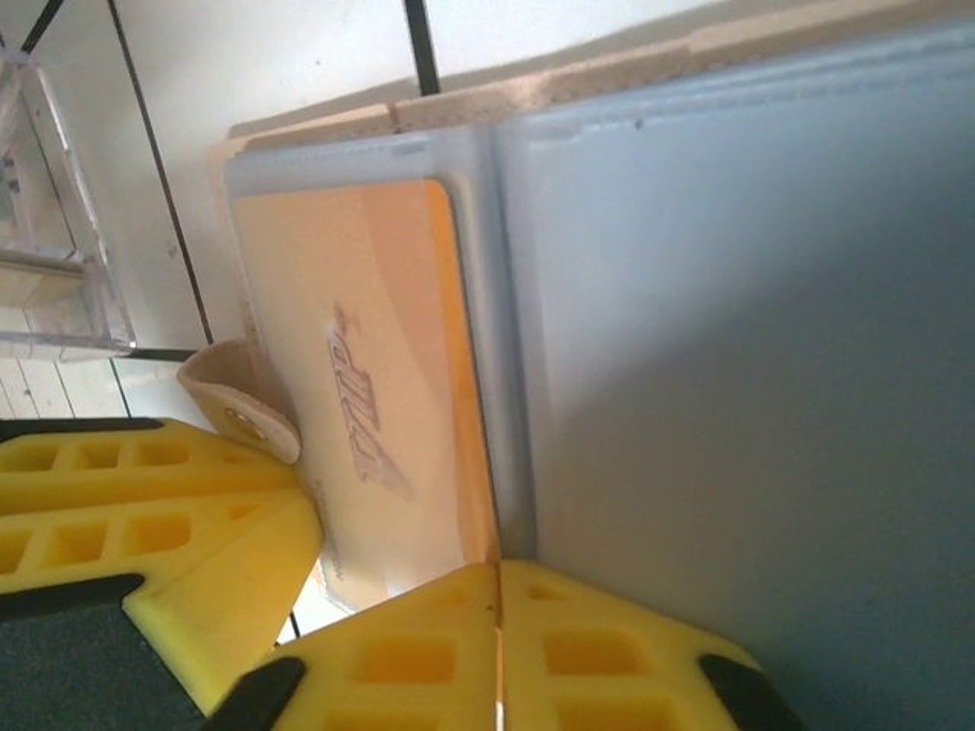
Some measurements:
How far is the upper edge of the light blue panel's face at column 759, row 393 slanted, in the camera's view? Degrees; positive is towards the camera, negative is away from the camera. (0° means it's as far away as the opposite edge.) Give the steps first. Normal (right, down, forward): x=-0.59, y=0.31, z=-0.74
Result: 21
